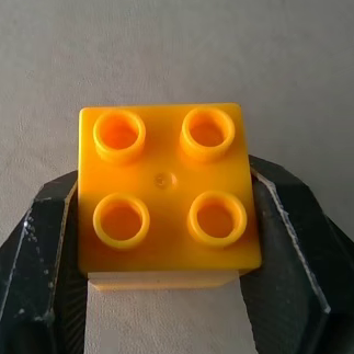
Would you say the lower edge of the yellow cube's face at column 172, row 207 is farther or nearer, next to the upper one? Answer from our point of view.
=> nearer
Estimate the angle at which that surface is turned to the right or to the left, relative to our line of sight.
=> 3 degrees right
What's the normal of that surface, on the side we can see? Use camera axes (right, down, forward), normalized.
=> [0.07, -0.28, -0.96]
